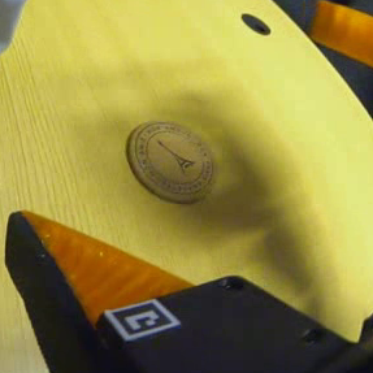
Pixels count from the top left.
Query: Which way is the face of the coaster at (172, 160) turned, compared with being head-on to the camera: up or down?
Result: up
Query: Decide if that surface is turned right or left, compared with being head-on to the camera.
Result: right
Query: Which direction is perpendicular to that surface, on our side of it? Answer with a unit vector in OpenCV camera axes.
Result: [0.57, -0.45, -0.69]
